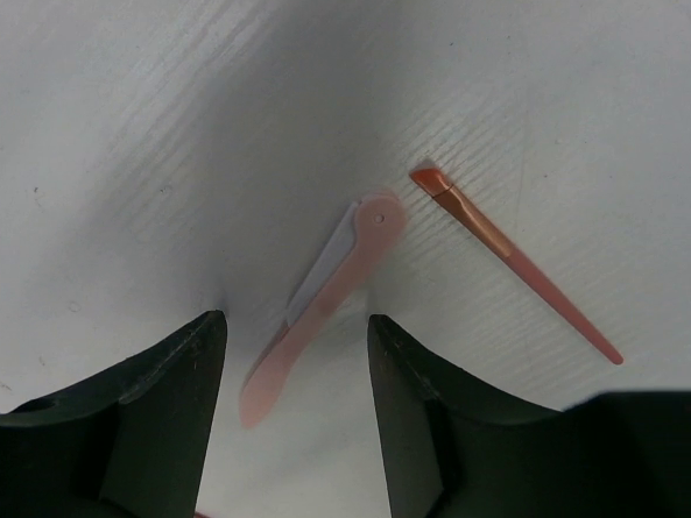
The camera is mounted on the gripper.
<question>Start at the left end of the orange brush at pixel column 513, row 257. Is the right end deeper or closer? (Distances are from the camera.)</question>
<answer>deeper</answer>
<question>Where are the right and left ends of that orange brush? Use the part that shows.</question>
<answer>column 622, row 363 and column 418, row 166</answer>
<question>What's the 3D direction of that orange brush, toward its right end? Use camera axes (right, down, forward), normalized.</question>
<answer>[0.73, 0.58, 0.36]</answer>
